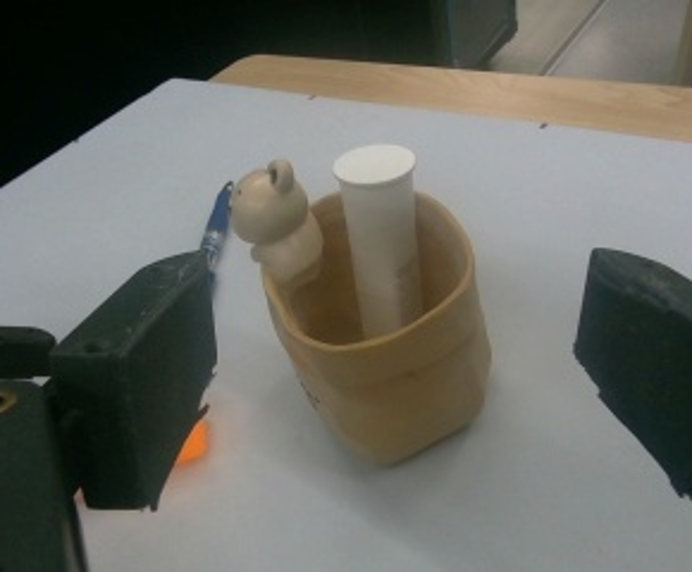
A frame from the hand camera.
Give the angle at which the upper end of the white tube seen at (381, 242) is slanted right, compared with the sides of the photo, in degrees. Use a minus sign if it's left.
-6
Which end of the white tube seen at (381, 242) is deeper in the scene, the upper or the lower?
lower
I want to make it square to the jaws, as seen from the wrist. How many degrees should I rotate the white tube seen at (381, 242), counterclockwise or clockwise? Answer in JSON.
{"turn": "clockwise", "degrees": 7}
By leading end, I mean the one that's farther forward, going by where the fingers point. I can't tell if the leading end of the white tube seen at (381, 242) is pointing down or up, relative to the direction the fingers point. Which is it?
down
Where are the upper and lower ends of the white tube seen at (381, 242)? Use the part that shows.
(371, 147) and (390, 335)
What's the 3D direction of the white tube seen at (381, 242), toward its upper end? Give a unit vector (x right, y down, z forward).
x=-0.13, y=-0.75, z=-0.65
